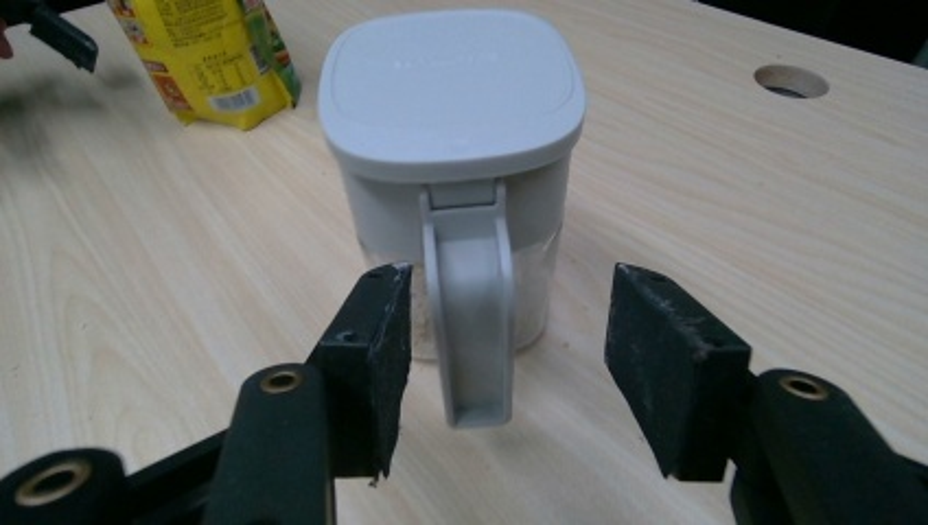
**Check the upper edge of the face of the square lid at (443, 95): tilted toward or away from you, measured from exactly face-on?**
away

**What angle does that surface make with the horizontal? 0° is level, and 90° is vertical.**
3°

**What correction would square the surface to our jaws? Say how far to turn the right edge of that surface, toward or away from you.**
turn it away from me by 2°

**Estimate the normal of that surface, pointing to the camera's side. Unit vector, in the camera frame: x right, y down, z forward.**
x=-0.02, y=-0.62, z=-0.79

